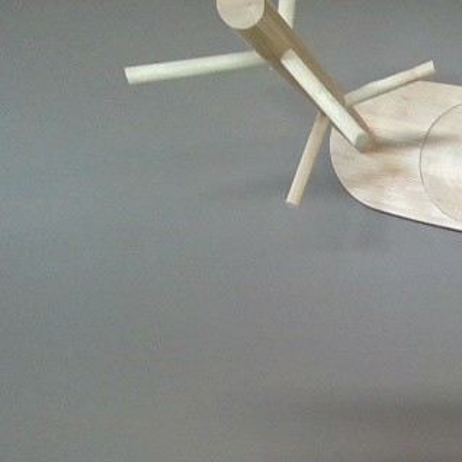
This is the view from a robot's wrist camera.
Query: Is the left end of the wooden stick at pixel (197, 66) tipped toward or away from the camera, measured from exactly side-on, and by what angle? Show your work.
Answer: Ends: left (126, 76); right (264, 57)
Axis, right to left (right, down, forward): (-0.96, 0.26, 0.05)
Result: 1 deg away.
